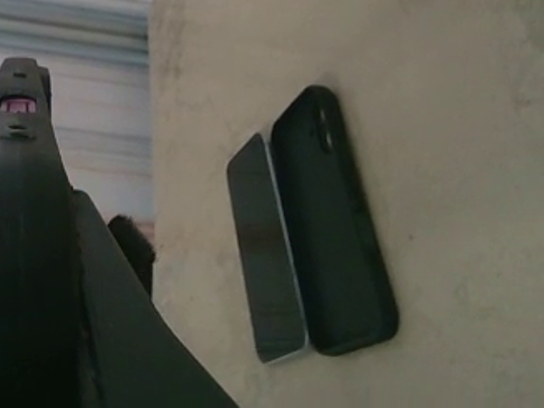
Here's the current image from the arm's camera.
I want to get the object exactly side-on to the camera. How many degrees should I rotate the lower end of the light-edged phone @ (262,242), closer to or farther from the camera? turn it farther from the camera by 18 degrees
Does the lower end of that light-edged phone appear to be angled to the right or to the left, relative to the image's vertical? to the right
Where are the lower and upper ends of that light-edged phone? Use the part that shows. (285,362) and (242,136)
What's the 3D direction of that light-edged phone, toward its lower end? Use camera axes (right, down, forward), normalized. (0.14, 0.93, -0.35)
